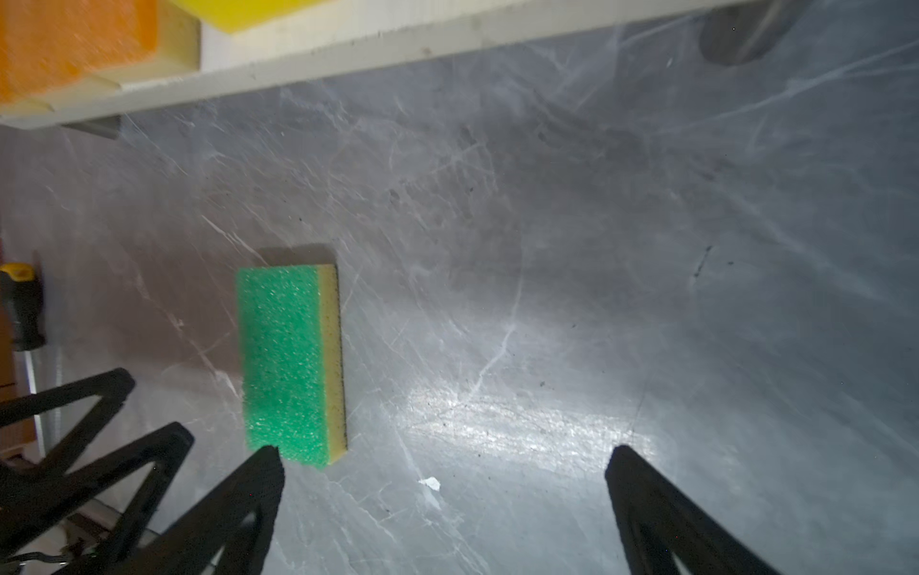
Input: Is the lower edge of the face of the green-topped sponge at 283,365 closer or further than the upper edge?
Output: further
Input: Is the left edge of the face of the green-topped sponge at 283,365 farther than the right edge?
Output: yes
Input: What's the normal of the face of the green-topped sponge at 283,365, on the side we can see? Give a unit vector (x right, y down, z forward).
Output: (-0.35, 0.09, -0.93)
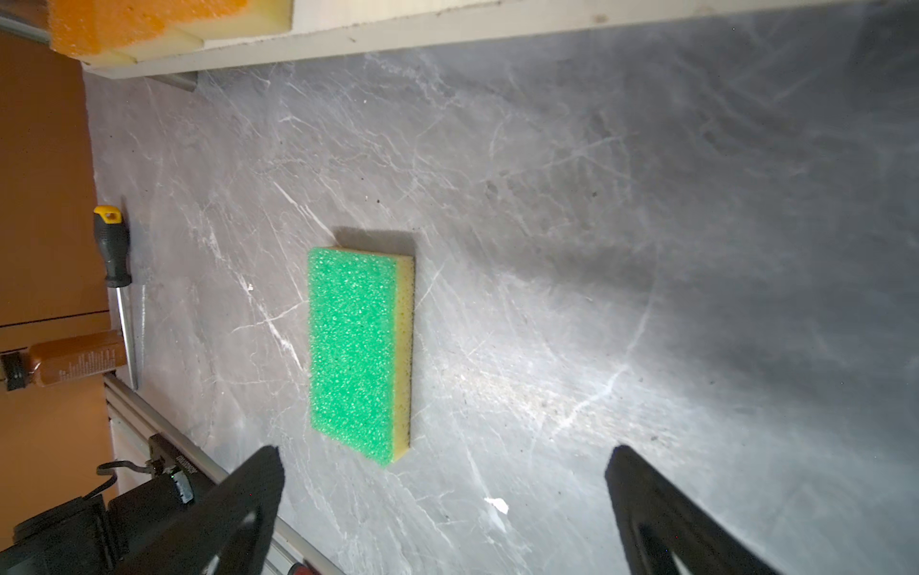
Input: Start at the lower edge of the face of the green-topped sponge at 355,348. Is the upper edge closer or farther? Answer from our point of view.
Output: closer
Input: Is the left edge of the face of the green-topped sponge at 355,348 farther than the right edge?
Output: yes
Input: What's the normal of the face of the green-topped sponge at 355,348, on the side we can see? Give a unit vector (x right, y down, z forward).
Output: (-0.47, 0.13, -0.87)
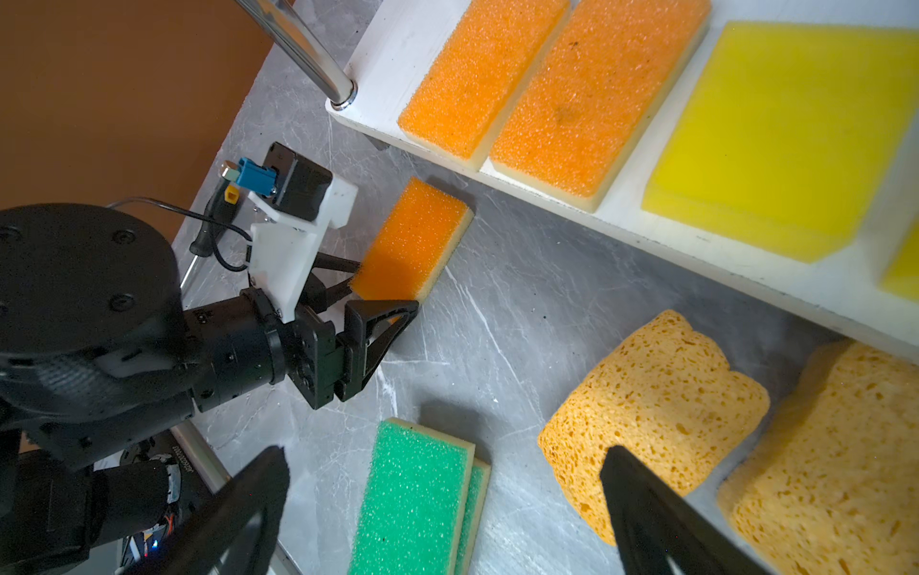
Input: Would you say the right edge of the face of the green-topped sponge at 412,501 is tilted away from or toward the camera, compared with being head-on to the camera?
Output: toward the camera
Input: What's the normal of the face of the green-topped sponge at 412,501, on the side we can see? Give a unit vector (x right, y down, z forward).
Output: (-0.33, -0.24, -0.91)
